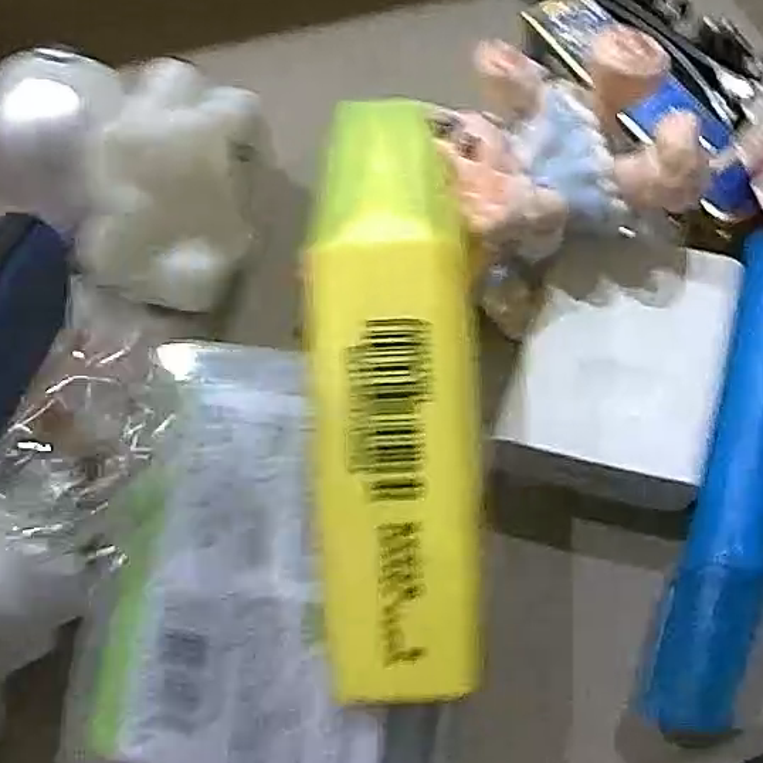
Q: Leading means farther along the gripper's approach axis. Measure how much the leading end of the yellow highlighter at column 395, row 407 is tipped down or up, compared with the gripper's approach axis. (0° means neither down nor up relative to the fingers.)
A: 36° up
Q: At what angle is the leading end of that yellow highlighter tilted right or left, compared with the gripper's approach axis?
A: 2° left
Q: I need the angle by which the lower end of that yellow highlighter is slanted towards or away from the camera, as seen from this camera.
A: 11° towards the camera
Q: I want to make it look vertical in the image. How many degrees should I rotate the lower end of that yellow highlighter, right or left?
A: turn it 2° left
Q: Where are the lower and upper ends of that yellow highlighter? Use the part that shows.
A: column 407, row 706 and column 386, row 100
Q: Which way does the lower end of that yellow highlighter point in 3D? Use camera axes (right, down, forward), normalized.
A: [0.02, 0.98, -0.20]
